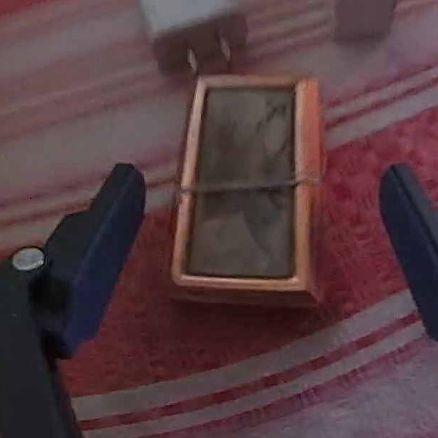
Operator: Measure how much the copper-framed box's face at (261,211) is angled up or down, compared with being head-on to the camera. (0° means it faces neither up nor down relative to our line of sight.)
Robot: 21° up.
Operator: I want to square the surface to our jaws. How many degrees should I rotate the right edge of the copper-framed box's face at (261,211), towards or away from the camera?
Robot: Turn it 9° away from the camera.
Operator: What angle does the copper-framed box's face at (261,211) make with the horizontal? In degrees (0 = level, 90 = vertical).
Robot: 6°.
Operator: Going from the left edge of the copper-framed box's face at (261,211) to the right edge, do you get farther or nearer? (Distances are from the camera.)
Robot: Nearer.
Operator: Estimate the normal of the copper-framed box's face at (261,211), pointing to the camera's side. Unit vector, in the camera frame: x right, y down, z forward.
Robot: (-0.22, -0.33, -0.92)
